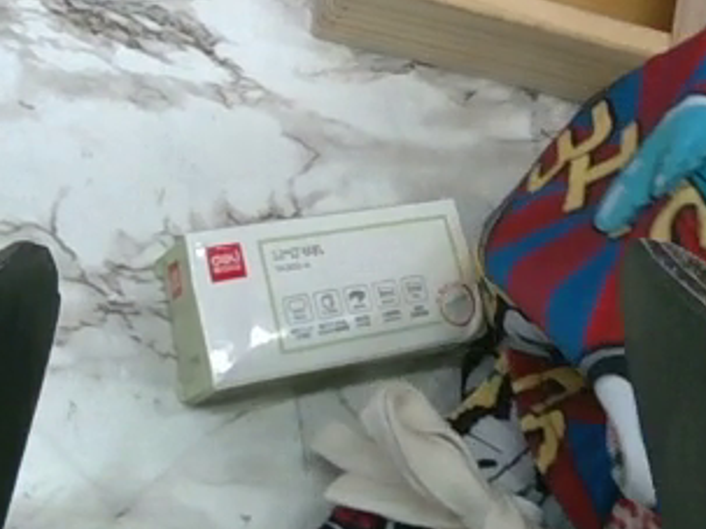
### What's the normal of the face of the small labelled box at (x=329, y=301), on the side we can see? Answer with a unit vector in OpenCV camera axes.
(0.37, -0.26, -0.89)

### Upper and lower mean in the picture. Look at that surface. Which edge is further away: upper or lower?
upper

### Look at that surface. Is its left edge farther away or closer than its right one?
closer

